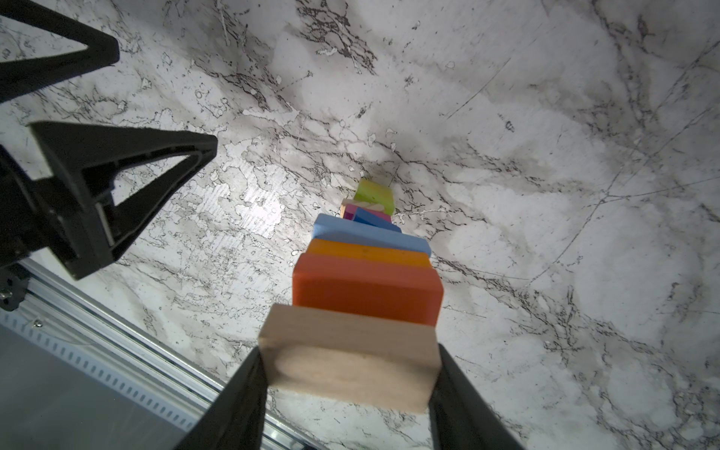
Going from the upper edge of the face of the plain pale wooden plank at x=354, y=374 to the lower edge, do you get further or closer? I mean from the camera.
further
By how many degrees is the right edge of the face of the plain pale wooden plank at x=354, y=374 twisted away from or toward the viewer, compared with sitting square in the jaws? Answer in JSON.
{"direction": "toward", "degrees": 6}
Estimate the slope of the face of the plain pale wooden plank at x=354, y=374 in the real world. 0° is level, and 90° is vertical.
2 degrees
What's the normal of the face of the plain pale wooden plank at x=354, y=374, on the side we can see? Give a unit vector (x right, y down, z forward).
[-0.05, 0.43, -0.90]
